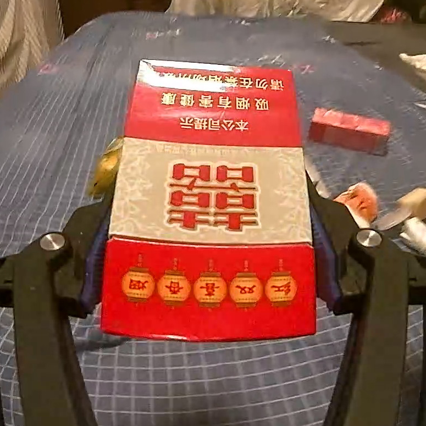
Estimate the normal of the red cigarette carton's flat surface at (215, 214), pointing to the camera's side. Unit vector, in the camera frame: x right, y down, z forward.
[0.06, -0.25, -0.97]
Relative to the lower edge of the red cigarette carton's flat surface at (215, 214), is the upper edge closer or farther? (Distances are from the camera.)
farther
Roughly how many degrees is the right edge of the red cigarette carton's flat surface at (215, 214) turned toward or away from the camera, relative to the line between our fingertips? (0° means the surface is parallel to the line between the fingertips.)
2° away from the camera
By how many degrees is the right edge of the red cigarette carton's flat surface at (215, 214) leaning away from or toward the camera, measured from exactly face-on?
4° away from the camera
